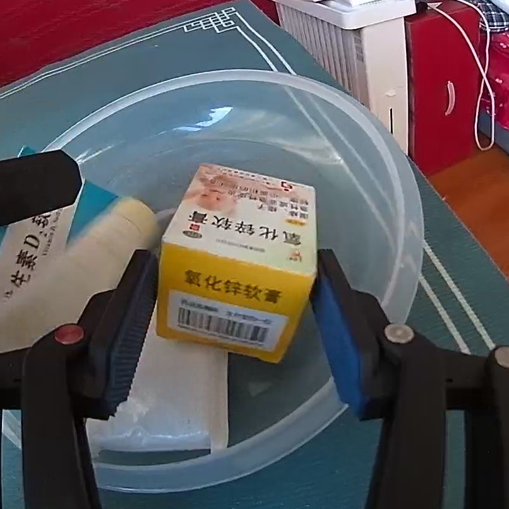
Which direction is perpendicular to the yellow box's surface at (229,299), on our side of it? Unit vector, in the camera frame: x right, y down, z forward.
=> (-0.12, 0.58, -0.80)
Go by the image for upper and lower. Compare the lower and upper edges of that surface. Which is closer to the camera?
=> the upper edge
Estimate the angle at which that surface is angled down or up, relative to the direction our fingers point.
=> 8° down
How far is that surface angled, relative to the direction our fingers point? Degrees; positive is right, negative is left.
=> -10
